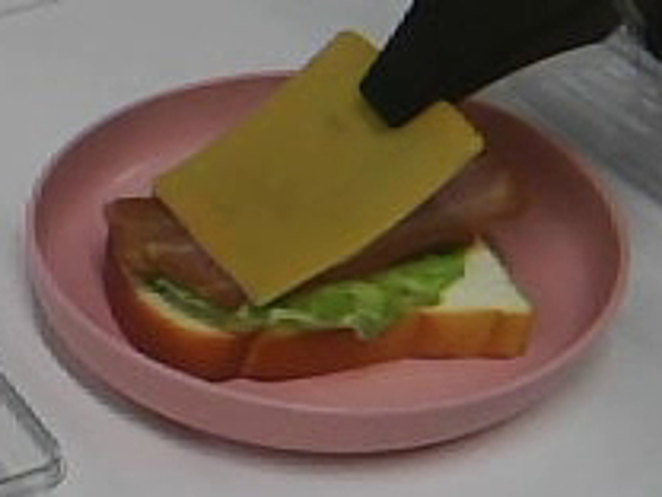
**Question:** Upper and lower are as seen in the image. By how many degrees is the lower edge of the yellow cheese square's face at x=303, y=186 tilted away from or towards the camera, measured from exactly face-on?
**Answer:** Towards the camera by 29 degrees.

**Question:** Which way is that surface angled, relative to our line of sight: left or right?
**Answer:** Left.

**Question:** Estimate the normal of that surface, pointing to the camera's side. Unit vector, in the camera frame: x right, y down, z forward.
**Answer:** x=-0.31, y=-0.43, z=-0.85

